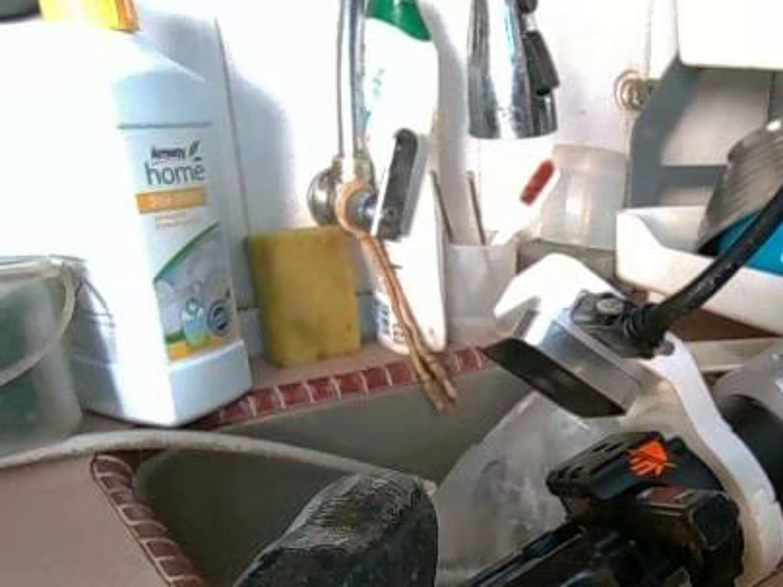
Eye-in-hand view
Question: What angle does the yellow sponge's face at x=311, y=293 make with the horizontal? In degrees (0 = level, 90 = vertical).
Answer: 87°.

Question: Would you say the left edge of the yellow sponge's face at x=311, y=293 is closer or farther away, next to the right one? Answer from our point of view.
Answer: Closer.

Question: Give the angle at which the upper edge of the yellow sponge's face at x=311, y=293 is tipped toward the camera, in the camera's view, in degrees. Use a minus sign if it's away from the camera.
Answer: 8

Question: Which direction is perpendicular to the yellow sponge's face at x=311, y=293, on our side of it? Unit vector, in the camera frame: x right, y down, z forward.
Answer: [0.49, 0.13, -0.86]

